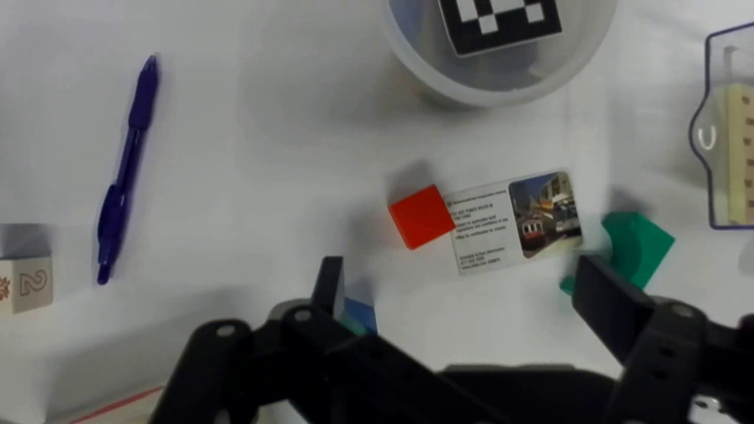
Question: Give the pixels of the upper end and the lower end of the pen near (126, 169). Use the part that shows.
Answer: (155, 56) and (97, 284)

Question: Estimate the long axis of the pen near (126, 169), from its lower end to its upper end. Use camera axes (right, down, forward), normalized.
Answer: (0.24, -0.97, 0.02)

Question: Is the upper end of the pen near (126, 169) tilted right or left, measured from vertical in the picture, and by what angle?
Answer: 14 degrees right

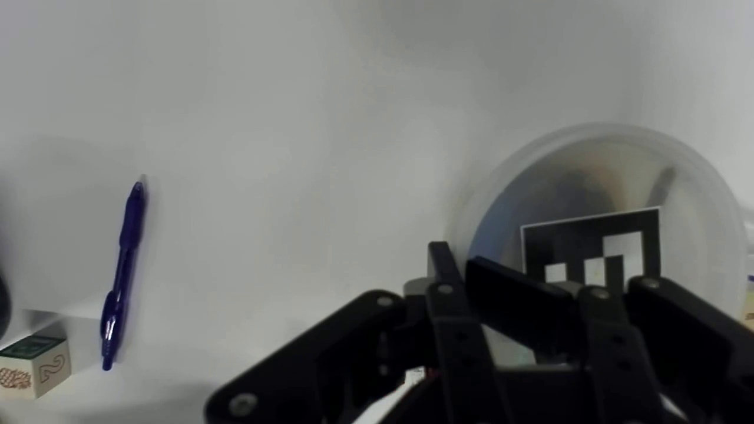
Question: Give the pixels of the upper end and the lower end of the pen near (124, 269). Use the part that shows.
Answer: (142, 175) and (104, 370)

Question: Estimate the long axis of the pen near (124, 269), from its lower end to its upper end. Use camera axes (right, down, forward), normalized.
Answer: (0.30, -0.93, -0.22)

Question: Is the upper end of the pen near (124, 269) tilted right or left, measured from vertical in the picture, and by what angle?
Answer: 11 degrees right

